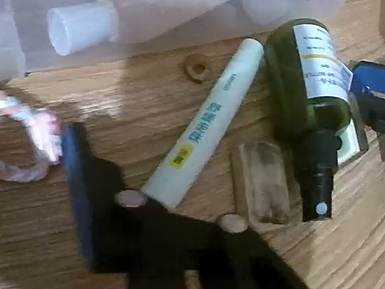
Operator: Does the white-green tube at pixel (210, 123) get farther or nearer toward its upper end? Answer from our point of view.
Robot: farther
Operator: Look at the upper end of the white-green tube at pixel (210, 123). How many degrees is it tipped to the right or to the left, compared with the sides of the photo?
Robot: 32 deg to the right
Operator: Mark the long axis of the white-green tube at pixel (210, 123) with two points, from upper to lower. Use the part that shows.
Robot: (256, 40) and (156, 201)
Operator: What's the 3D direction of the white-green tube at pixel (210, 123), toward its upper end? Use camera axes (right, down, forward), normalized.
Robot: x=0.47, y=-0.69, z=0.55
